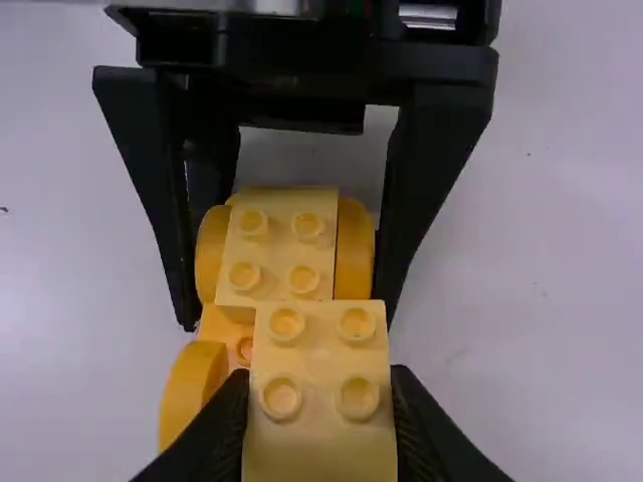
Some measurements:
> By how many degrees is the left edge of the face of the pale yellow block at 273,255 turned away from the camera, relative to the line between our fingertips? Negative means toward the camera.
0
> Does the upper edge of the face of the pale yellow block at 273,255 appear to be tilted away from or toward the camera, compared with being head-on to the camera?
away from the camera
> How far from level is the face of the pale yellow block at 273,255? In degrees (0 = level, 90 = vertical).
2°
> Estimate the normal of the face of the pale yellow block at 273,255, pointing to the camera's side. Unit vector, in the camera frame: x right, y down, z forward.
[-0.01, -0.41, -0.91]
